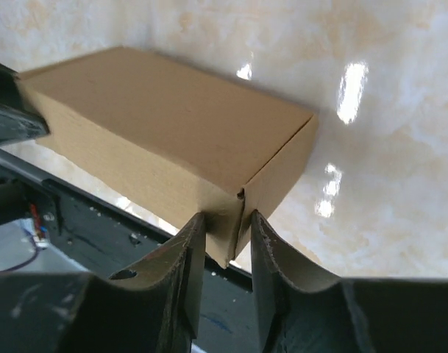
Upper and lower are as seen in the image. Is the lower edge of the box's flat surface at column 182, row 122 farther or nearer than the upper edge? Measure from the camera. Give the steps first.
Normal (right, down, forward): (0.03, -0.72, -0.69)
Result: Nearer.
